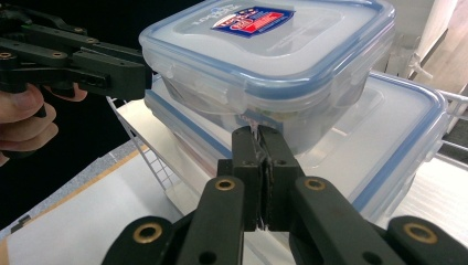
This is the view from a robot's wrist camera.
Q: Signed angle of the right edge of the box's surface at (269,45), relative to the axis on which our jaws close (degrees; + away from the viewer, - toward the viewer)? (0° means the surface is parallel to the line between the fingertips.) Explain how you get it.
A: Normal (right, down, forward): [-0.12, -0.69, -0.71]
Line between the fingertips: [1.00, 0.01, 0.01]
Result: -8
